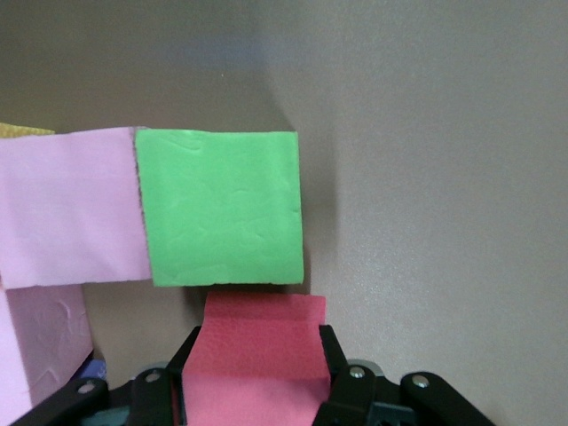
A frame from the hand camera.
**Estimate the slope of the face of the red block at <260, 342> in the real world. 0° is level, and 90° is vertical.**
83°

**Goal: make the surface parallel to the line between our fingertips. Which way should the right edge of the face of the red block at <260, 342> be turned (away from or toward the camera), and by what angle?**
turn it toward the camera by 2°

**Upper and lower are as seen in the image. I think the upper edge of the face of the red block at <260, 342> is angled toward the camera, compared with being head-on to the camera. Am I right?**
no

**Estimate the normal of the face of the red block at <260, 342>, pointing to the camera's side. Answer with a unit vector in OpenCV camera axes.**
x=0.02, y=-0.95, z=-0.30

